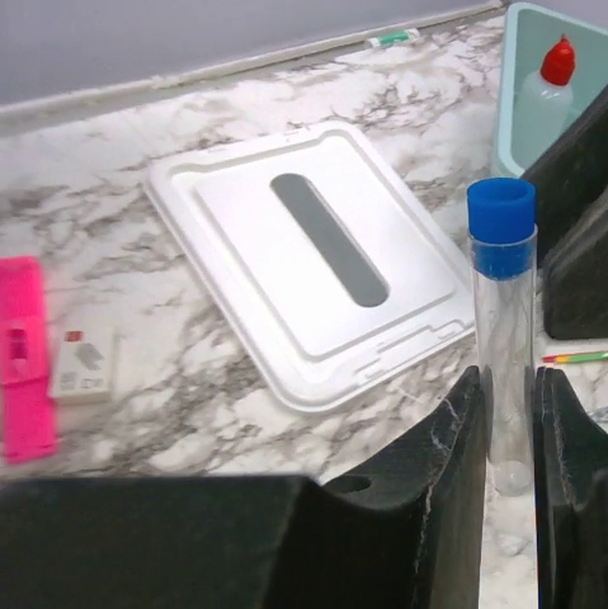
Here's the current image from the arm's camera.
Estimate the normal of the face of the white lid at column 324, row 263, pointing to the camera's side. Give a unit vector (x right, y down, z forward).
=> [-0.02, -0.55, -0.83]
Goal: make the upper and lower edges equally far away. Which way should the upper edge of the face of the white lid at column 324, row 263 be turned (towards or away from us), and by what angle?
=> turn it towards us by 37°
